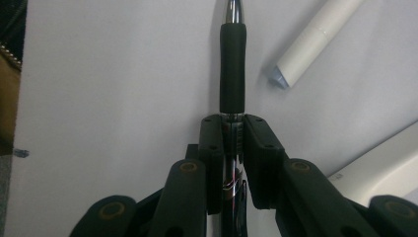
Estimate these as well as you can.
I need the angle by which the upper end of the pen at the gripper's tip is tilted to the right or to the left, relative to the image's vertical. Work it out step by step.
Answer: Ends: upper (229, 0); lower (236, 236)
Result: Left by 1°
